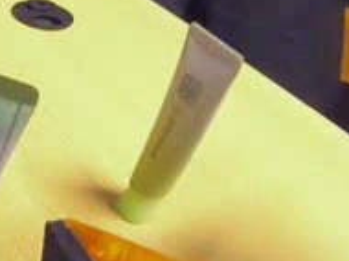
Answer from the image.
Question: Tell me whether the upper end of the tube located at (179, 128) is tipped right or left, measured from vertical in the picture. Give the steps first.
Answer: Ends: upper (223, 33); lower (128, 220)
Result: Right.

